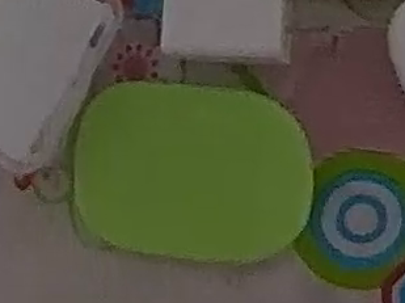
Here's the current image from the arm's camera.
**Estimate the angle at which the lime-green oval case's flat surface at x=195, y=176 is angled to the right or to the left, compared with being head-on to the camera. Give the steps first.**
Normal (right, down, forward): [-0.24, 0.00, -0.97]
Result: 14° to the left

